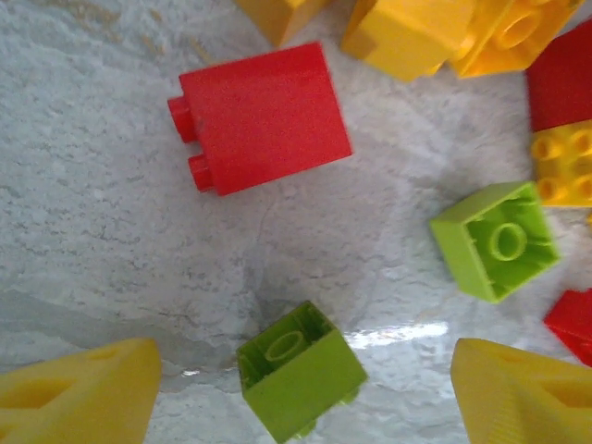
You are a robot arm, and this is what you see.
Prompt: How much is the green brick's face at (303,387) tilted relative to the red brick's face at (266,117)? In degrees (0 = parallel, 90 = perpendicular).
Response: 7°.

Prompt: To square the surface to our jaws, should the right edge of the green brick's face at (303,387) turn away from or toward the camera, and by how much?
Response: Turn it toward the camera by 11°.

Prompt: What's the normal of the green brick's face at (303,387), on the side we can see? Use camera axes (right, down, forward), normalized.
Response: [0.17, -0.06, -0.98]

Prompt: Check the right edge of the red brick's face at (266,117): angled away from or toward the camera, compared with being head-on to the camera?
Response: Away from the camera.

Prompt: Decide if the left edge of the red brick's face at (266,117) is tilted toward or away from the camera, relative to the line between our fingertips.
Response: Toward the camera.

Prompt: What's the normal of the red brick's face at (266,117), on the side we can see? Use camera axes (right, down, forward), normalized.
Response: [0.21, 0.05, -0.98]

